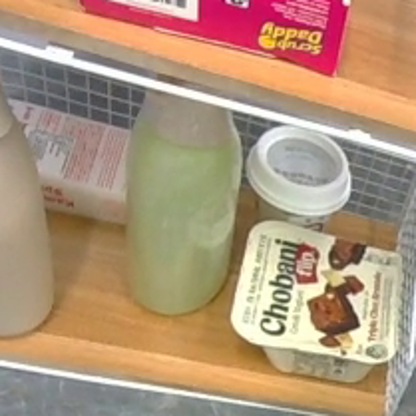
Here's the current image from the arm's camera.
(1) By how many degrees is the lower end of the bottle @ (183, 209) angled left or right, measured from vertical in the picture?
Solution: 3° left
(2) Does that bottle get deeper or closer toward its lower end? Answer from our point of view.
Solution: deeper
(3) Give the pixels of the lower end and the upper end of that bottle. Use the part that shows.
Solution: (178, 313) and (189, 98)
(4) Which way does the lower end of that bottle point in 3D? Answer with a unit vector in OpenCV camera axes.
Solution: (-0.09, 0.77, 0.64)
